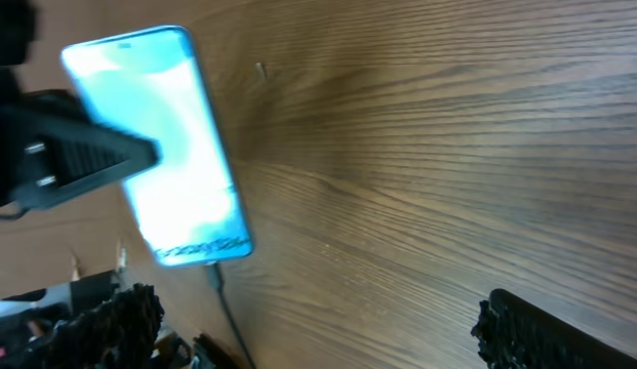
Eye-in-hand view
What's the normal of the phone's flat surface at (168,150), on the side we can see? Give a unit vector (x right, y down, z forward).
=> (-0.02, 0.42, -0.91)
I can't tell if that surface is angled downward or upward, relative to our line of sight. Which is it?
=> downward
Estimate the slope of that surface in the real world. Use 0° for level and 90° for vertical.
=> 43°
